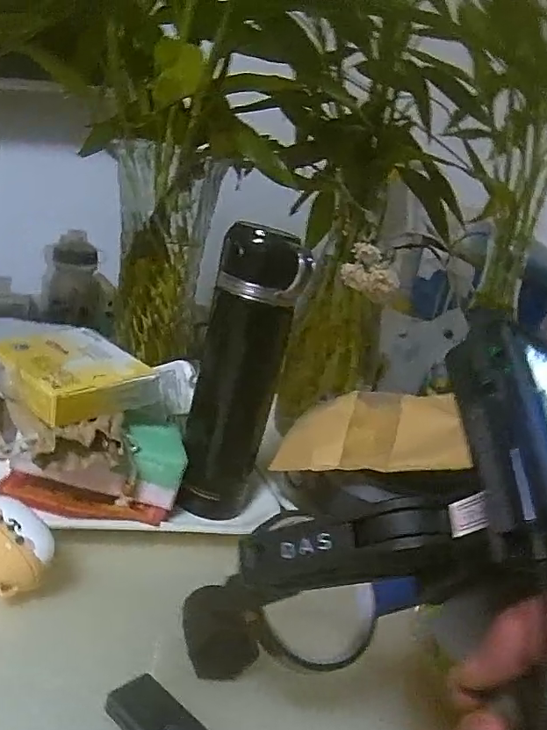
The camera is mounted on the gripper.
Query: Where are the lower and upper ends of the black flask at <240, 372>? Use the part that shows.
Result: <204, 517> and <269, 227>
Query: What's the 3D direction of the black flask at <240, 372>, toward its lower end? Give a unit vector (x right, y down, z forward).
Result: (-0.25, 0.92, 0.30)
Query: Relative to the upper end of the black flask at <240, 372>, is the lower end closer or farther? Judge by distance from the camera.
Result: farther
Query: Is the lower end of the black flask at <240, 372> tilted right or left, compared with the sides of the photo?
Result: left
